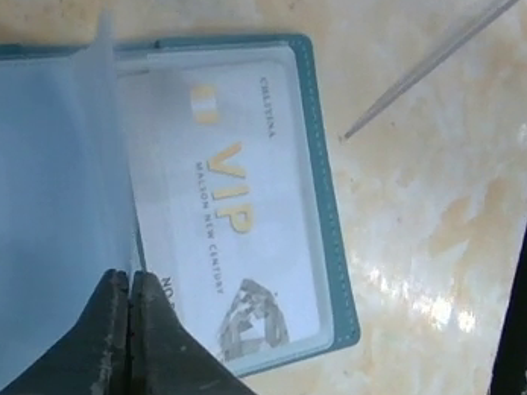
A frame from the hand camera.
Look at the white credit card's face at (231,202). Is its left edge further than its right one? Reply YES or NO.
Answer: NO
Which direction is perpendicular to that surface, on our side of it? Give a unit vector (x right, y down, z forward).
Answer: (0.54, -0.04, -0.84)
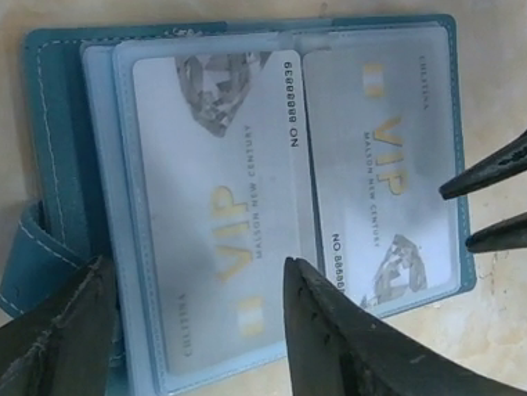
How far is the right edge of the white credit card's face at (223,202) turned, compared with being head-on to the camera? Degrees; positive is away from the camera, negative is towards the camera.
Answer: 33
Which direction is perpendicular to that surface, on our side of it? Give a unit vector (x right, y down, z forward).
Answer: (0.60, 0.08, -0.80)
